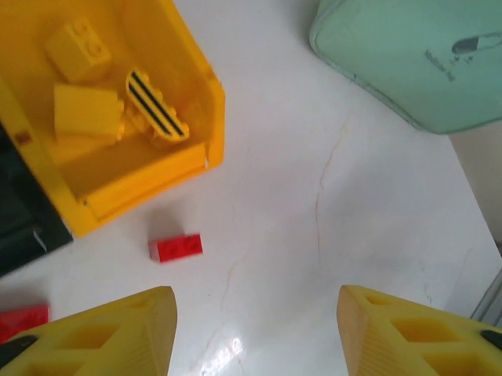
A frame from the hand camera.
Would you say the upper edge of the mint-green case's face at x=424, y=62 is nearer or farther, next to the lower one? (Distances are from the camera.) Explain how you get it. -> Normal (right, down, forward): (-0.25, 0.91, -0.34)
Result: nearer
